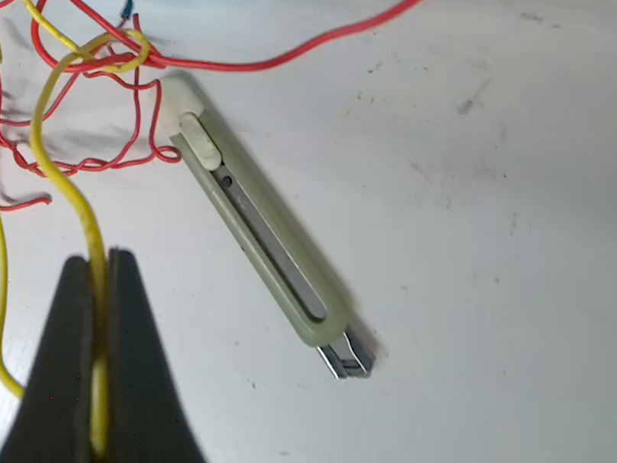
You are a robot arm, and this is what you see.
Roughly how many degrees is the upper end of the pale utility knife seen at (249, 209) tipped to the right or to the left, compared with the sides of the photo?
34° left
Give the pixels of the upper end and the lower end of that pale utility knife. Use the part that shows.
(162, 78) and (363, 379)
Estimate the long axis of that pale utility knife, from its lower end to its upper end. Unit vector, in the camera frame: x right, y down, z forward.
x=-0.59, y=-0.81, z=0.00
